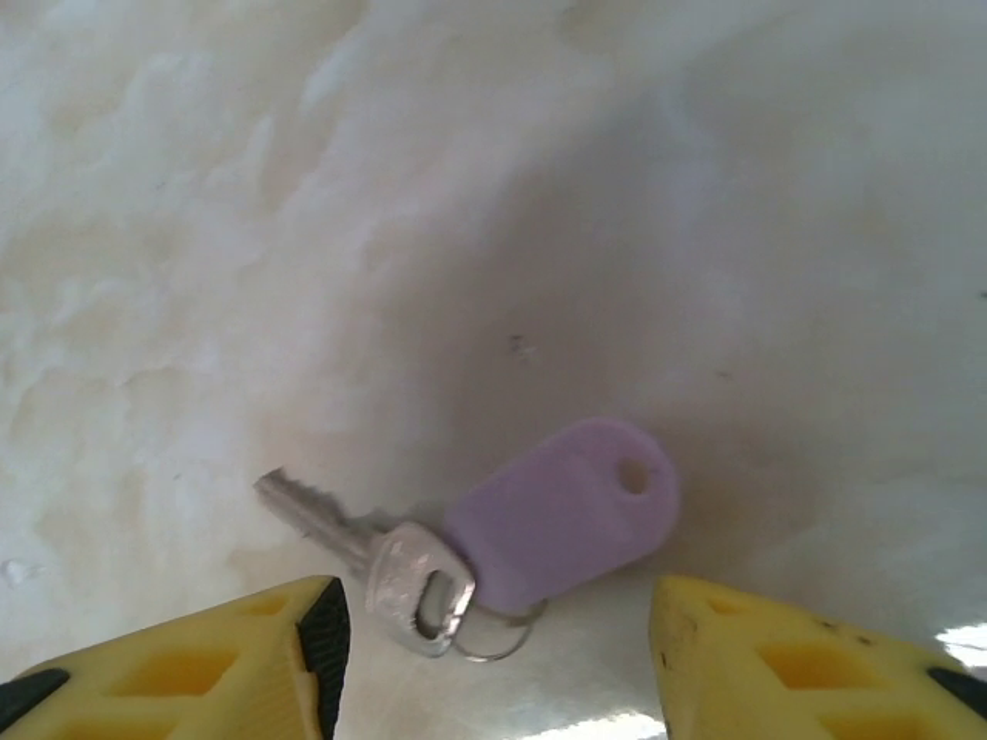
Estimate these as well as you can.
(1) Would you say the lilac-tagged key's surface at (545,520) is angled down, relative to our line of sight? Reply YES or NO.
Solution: YES
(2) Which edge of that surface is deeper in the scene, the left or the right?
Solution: the left edge
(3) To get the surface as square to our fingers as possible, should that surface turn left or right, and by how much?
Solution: turn it 29 degrees right
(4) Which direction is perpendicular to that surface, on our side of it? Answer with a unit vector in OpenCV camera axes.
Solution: x=-0.47, y=0.11, z=-0.88
